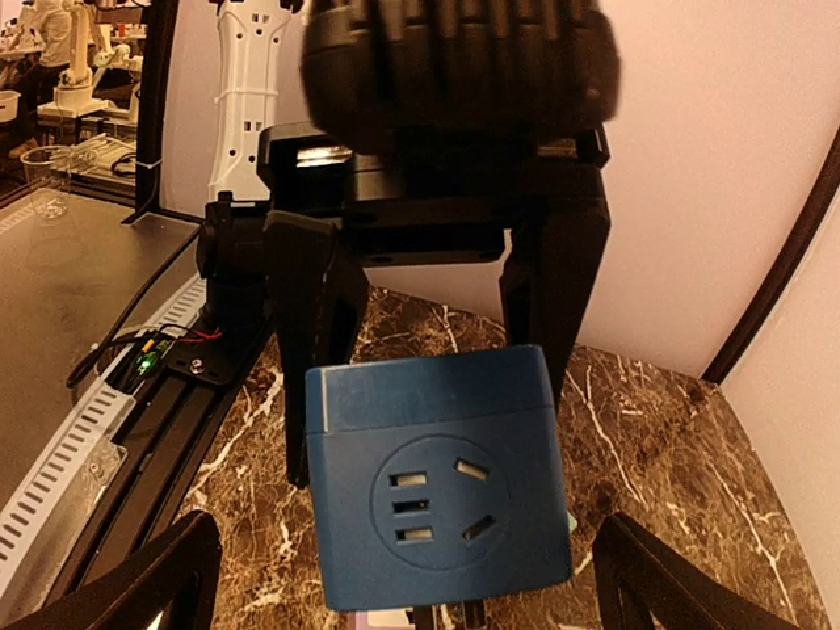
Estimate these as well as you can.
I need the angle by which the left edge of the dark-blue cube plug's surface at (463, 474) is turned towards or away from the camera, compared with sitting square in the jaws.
0°.
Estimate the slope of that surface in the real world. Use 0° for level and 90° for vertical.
41°.
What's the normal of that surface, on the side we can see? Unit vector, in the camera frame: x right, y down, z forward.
x=0.02, y=-0.30, z=-0.95
